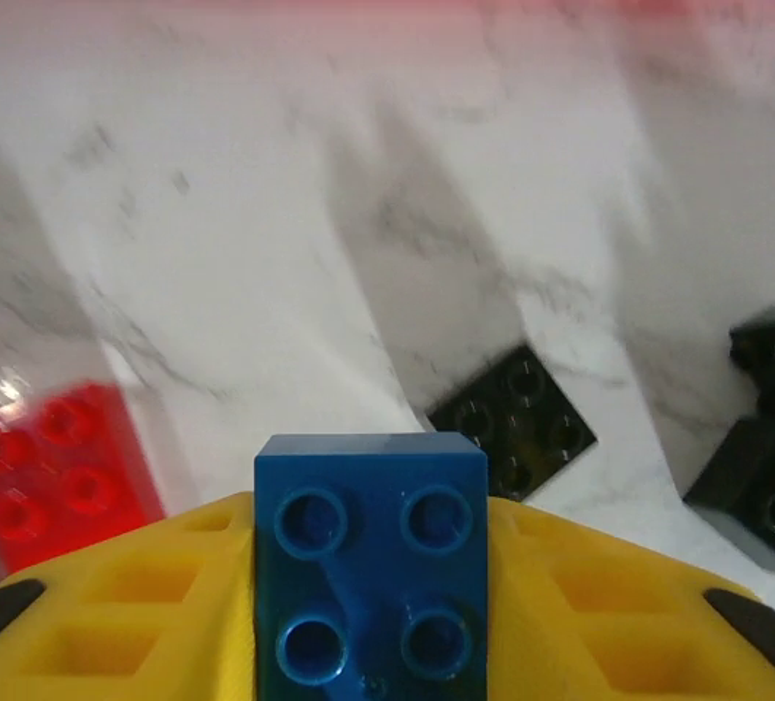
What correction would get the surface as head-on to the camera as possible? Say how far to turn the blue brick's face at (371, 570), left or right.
turn it 1° left
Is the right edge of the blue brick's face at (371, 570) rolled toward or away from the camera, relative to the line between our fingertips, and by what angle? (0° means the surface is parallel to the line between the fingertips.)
1° away
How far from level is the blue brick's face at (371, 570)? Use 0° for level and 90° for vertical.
4°
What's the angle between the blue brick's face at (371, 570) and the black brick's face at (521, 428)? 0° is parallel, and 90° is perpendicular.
7°
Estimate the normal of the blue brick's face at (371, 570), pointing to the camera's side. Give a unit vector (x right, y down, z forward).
(0.05, -0.09, -0.99)
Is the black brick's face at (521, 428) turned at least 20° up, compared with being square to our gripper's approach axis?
yes
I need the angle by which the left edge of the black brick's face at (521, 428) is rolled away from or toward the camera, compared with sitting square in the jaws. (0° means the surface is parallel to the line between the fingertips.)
9° toward
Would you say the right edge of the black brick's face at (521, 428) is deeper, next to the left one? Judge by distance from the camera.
yes
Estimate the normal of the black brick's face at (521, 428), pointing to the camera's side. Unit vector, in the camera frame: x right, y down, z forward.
(0.17, -0.12, -0.98)
